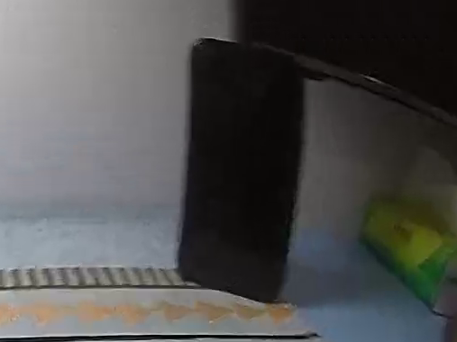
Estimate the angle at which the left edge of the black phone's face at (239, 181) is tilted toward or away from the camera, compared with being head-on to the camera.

toward by 2 degrees

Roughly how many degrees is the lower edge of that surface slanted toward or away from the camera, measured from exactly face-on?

away by 7 degrees

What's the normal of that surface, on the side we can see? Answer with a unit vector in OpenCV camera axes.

[0.01, 0.11, -0.99]

